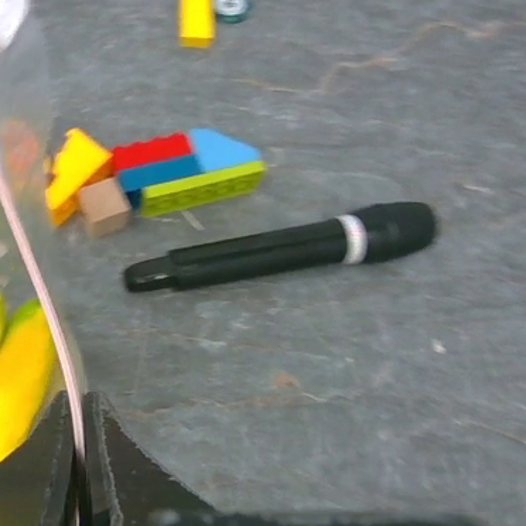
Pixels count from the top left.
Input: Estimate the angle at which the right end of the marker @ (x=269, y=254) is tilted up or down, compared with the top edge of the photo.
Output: Up by 10 degrees
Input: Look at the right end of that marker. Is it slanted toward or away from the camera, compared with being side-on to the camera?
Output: Away
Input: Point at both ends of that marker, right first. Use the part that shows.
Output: (x=436, y=223) and (x=124, y=280)
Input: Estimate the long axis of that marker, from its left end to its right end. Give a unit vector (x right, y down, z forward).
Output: [0.94, -0.16, 0.30]
